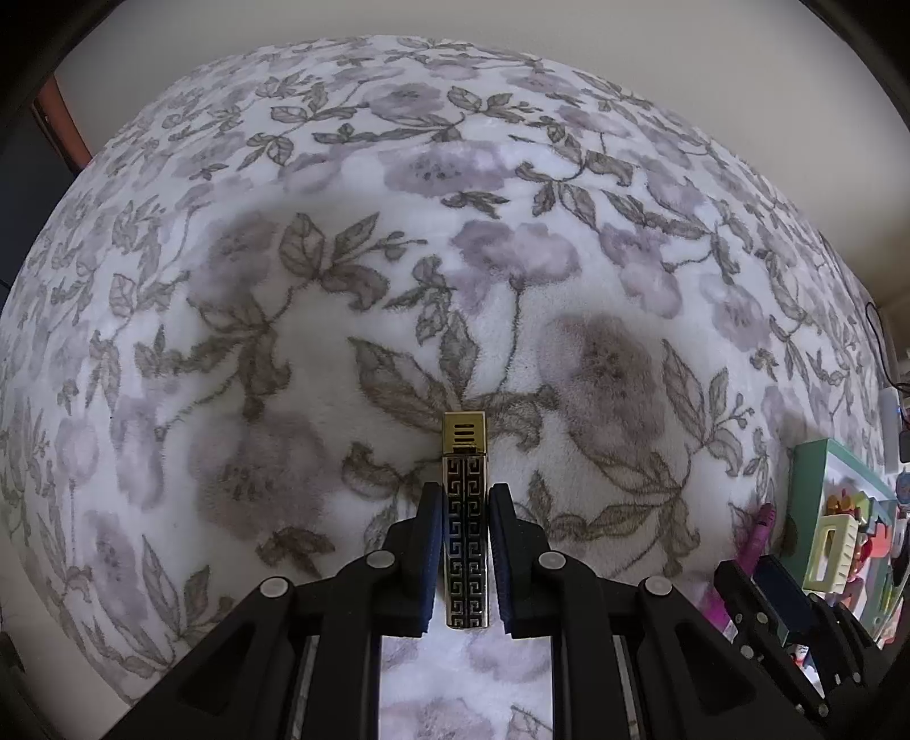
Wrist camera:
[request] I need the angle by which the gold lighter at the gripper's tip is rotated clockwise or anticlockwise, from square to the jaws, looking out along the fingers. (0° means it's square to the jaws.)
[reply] 0 deg
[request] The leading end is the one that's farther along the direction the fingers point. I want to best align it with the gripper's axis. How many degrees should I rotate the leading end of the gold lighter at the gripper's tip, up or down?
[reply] Turn it 58 deg down
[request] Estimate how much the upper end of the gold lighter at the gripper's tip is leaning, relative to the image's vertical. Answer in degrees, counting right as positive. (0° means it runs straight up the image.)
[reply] 0
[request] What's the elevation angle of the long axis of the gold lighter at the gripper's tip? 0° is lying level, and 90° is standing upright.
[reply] 3 deg
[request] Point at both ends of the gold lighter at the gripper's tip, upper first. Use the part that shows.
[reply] <465, 412> and <465, 628>
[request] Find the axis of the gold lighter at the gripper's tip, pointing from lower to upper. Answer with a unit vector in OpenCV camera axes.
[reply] [0.01, -0.93, 0.36]
